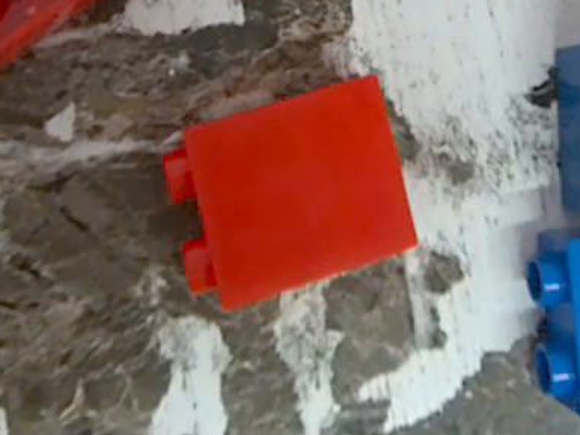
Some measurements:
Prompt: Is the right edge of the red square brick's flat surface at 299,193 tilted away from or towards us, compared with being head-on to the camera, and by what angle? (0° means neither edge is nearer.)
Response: Away from us by 8°

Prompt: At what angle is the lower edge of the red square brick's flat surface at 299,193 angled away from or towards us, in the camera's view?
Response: Away from us by 2°

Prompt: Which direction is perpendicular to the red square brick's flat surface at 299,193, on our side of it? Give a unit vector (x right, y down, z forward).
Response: (0.13, 0.05, -0.99)

